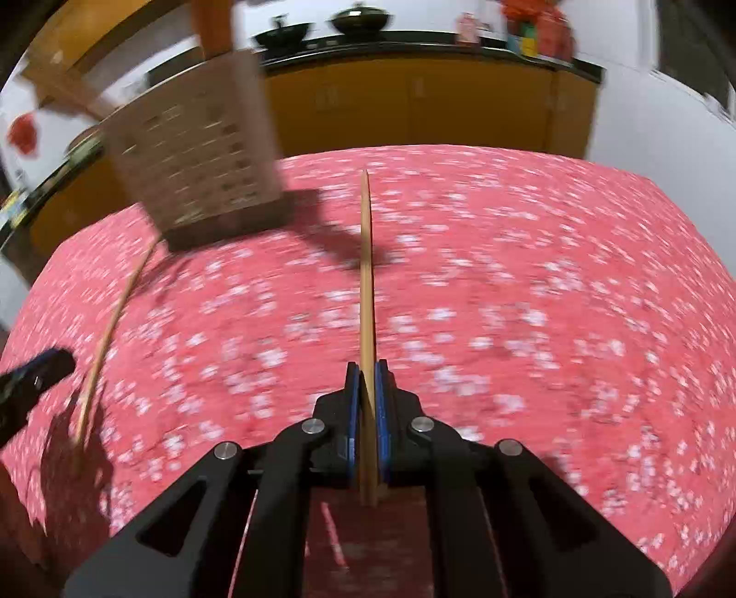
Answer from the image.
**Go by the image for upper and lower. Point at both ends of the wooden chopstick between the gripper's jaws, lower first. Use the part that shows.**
(369, 506) and (365, 170)

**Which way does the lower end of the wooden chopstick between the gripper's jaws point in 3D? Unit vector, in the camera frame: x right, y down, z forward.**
(0.01, 0.77, -0.64)

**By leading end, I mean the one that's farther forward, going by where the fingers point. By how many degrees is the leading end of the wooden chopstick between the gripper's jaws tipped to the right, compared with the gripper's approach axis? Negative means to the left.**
-1

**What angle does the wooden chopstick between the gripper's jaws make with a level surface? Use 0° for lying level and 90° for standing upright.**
1 degree

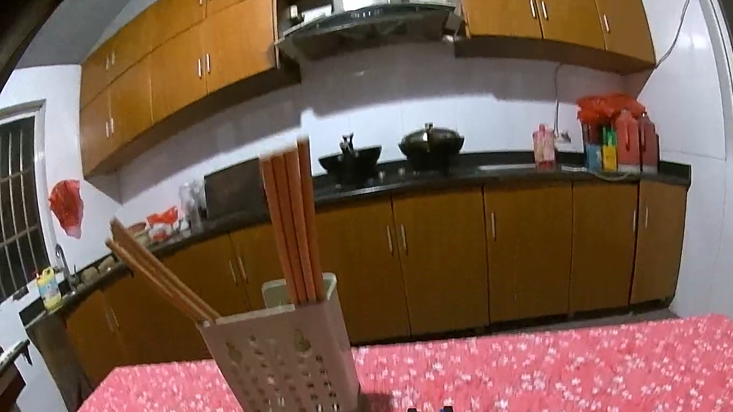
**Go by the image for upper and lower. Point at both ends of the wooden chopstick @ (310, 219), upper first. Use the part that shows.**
(304, 137) and (321, 301)

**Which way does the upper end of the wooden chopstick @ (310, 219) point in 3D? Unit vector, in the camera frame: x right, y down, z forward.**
(0.00, -0.87, -0.49)

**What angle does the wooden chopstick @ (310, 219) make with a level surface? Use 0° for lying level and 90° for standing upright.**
66 degrees

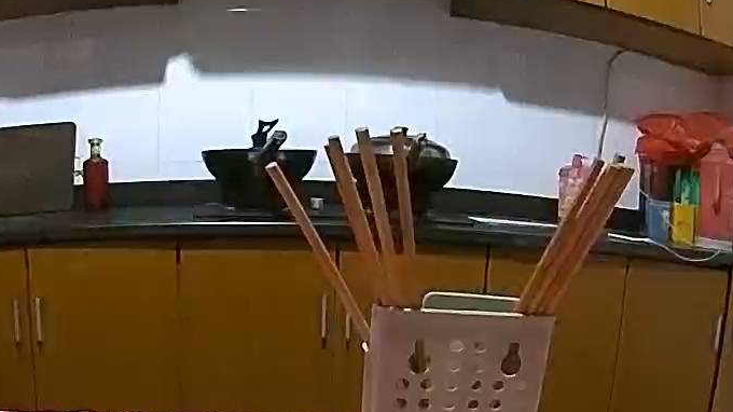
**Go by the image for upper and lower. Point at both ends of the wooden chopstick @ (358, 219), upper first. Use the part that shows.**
(329, 138) and (386, 301)

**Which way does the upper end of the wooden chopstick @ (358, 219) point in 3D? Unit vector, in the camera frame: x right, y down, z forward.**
(-0.29, -0.88, -0.38)

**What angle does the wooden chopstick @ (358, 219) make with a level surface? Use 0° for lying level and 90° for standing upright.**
60 degrees

